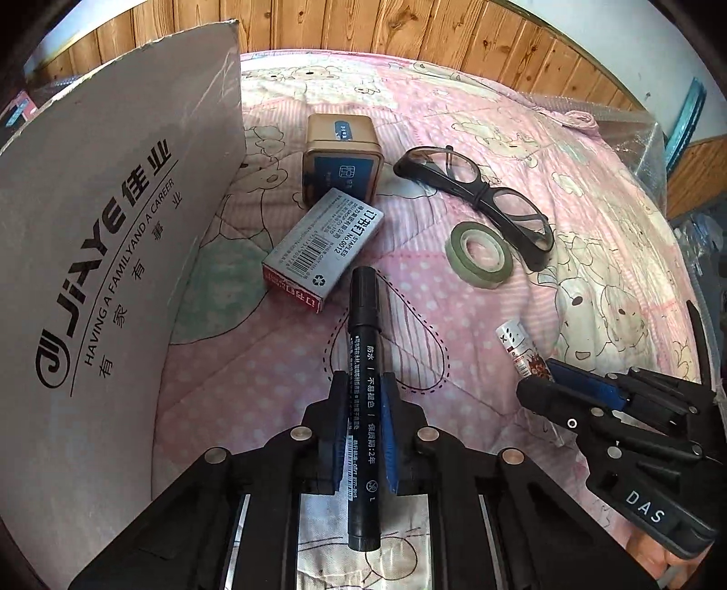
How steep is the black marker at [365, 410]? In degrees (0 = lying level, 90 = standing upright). 2 degrees
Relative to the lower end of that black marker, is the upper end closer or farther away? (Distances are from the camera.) farther away
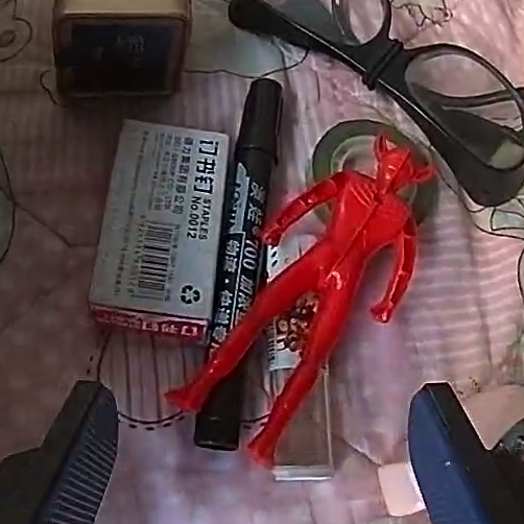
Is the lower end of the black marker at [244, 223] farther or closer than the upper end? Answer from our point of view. closer
